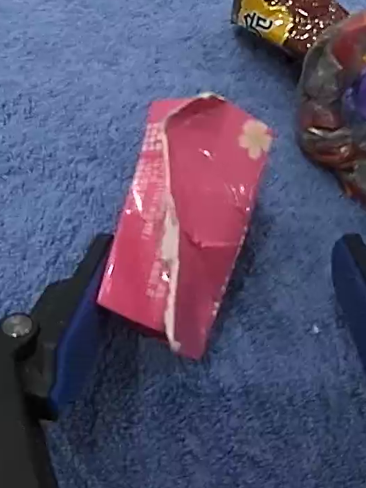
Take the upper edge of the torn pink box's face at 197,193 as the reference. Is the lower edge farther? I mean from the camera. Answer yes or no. No
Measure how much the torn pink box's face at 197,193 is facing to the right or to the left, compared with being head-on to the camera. 19° to the right
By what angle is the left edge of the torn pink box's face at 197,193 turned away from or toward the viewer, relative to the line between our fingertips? 21° toward the viewer
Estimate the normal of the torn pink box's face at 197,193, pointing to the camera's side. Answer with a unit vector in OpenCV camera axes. x=0.27, y=-0.24, z=-0.93
